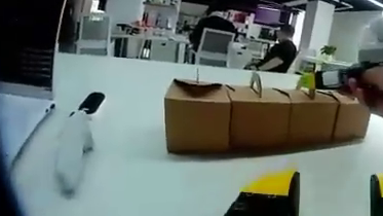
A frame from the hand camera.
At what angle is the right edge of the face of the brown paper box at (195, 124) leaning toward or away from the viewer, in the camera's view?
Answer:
away by 4°
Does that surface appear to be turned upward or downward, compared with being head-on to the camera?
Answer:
down
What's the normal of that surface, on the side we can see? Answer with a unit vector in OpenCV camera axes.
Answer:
[0.04, 0.36, -0.93]
